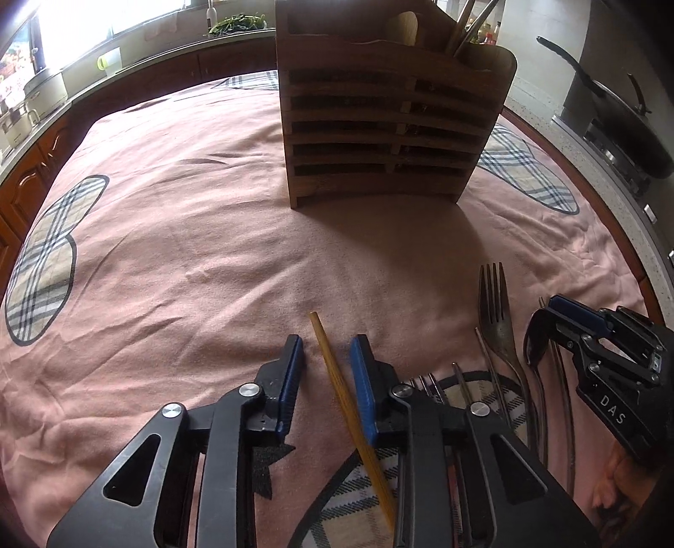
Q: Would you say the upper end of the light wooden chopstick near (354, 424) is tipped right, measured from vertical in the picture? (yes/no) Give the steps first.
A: Ends: upper (312, 312); lower (399, 530)
Result: No.
